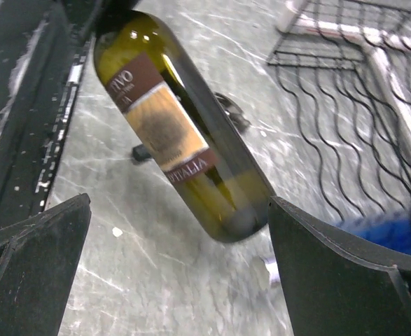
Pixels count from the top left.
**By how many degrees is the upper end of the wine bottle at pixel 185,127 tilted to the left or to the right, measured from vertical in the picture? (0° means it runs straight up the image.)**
left by 33°

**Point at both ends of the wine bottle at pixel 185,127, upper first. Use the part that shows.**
110,11 and 253,233

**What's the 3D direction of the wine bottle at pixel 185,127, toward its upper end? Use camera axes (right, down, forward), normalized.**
(-0.53, -0.83, -0.19)

